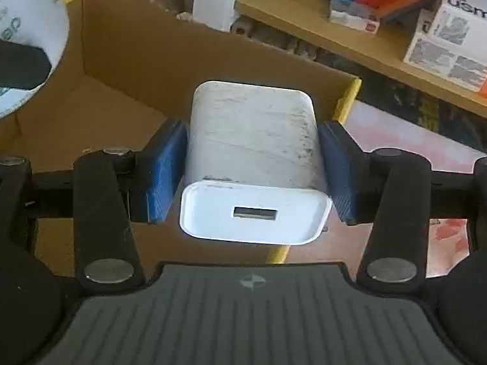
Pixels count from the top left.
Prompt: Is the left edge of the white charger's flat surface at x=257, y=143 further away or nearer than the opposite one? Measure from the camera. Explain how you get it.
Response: Normal (right, down, forward): [0.12, -0.65, -0.75]
Result: nearer

